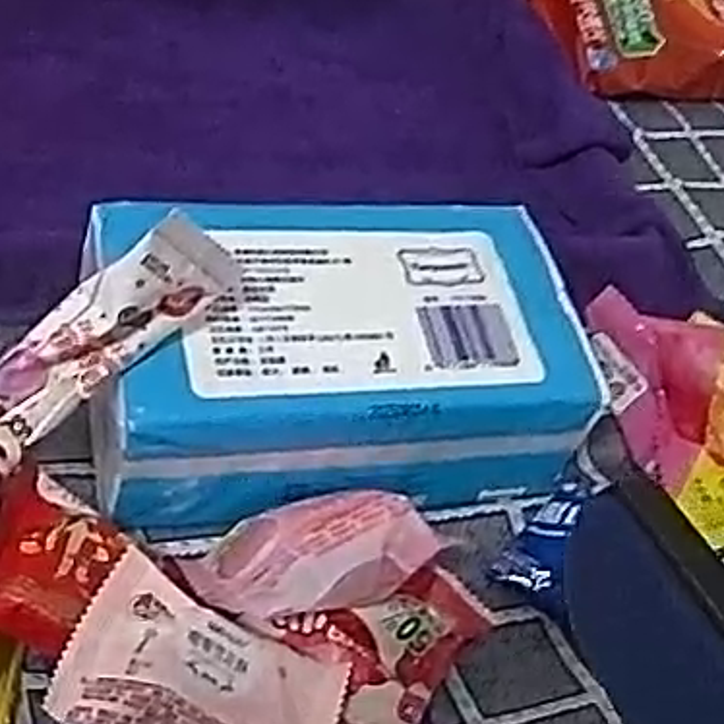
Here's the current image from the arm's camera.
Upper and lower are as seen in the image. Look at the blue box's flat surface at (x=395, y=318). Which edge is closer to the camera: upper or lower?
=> the lower edge
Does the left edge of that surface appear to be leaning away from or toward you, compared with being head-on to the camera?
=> toward
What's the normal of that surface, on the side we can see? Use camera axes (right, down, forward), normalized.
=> (0.29, -0.60, -0.75)
